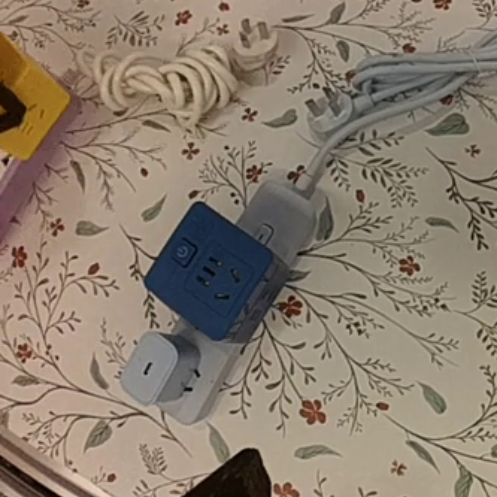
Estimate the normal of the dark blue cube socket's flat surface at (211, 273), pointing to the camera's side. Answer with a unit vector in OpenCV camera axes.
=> (-0.23, -0.19, -0.95)
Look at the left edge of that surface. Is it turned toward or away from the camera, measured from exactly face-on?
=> Away.
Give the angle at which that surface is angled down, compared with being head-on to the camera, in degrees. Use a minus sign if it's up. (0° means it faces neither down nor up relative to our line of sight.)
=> -8
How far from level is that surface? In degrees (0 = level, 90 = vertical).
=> 2 deg.
